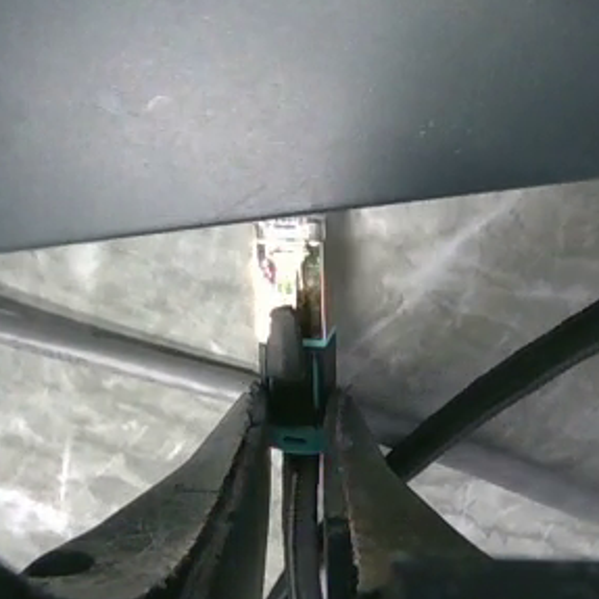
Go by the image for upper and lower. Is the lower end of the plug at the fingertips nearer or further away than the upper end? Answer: further away
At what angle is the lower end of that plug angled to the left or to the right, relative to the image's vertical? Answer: 6 degrees to the right
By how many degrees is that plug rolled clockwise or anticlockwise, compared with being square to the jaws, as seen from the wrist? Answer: 7 degrees anticlockwise
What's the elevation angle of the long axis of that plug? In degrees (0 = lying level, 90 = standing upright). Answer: 17 degrees
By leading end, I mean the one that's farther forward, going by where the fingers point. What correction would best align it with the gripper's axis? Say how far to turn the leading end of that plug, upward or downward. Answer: turn it 50 degrees downward
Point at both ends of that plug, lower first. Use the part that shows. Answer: 305,454 and 282,218
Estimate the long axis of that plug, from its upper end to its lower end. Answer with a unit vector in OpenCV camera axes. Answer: (0.09, 0.98, 0.16)
